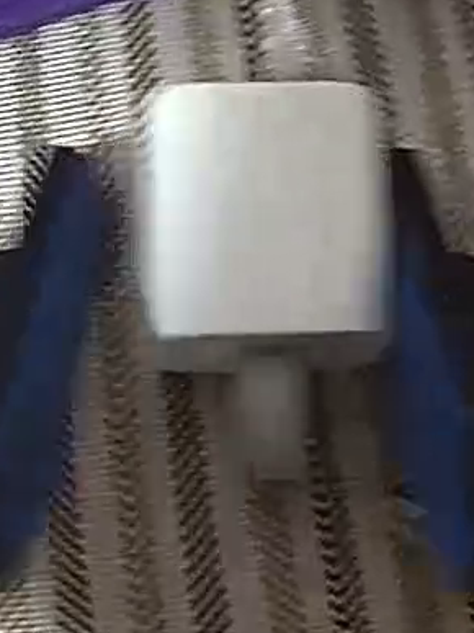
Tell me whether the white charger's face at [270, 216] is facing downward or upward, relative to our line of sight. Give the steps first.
Normal (right, down, forward): (0.04, -0.09, -0.99)
Result: up
